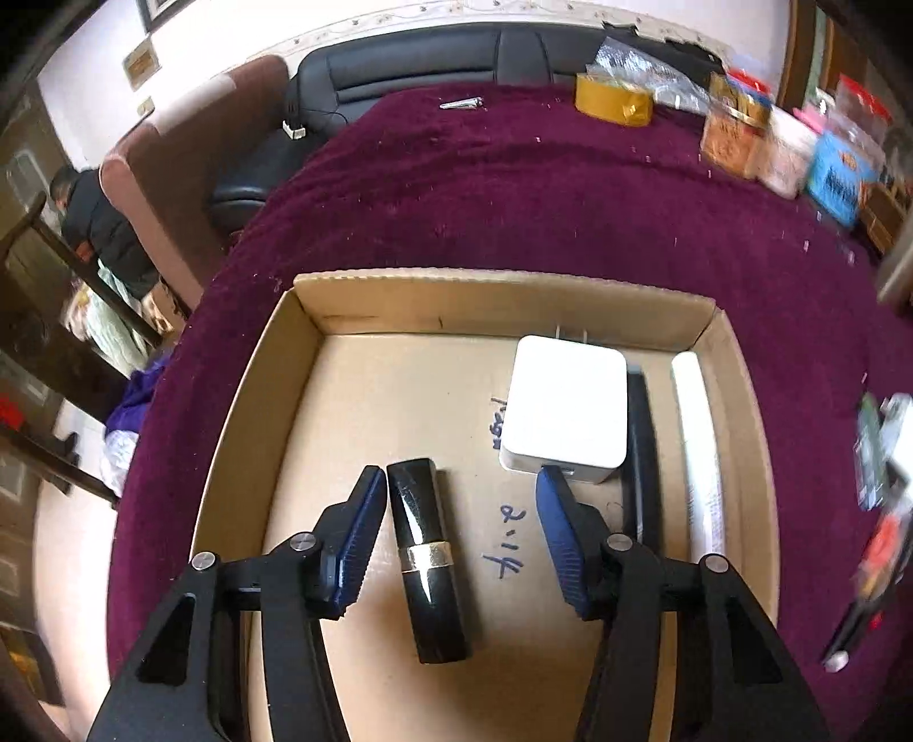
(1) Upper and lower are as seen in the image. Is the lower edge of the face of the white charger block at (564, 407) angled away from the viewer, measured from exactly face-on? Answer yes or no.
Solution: No.
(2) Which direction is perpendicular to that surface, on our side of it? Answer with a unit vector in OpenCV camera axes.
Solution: (-0.08, -0.47, -0.88)
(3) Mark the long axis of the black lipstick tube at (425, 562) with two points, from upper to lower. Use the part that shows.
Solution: (407, 460) and (446, 662)
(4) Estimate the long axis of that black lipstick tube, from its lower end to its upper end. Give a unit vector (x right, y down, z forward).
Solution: (-0.19, -0.86, 0.48)
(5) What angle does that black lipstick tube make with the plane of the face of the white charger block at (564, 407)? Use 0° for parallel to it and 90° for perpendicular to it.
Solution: 0°.
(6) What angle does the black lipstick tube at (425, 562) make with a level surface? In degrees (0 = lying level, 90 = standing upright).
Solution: 2°.
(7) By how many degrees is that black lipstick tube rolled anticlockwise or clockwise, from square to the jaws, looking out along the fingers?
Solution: Anticlockwise by 14°.
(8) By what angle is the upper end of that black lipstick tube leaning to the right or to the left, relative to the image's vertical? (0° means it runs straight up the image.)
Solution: Left by 11°.
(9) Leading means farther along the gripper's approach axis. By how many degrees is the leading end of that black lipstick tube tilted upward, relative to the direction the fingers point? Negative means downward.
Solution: 48
